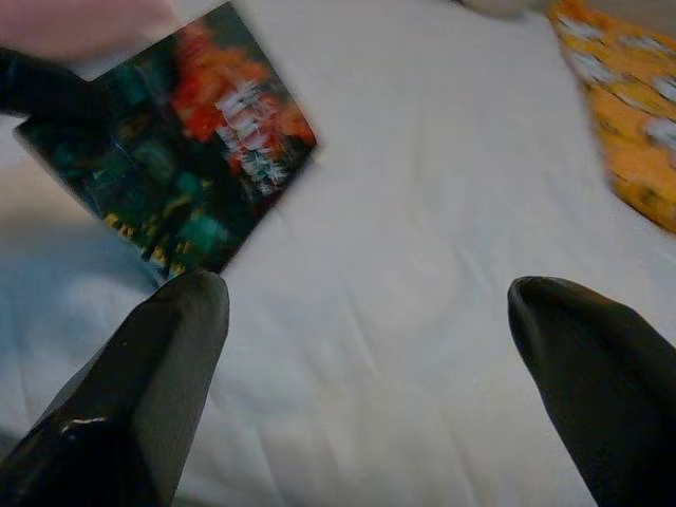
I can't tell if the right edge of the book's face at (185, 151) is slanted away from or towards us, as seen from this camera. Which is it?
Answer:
away from us
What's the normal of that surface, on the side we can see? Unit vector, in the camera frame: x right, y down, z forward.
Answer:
x=0.70, y=-0.04, z=-0.71
